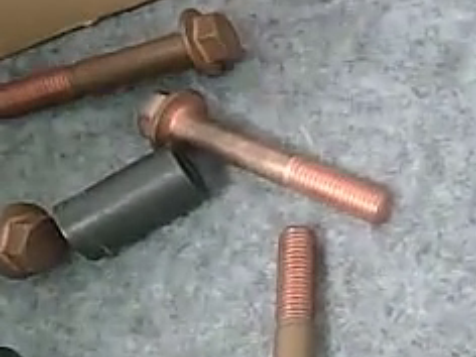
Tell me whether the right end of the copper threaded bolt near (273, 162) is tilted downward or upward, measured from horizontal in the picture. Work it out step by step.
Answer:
Ends: right (390, 213); left (144, 105)
Result: Down
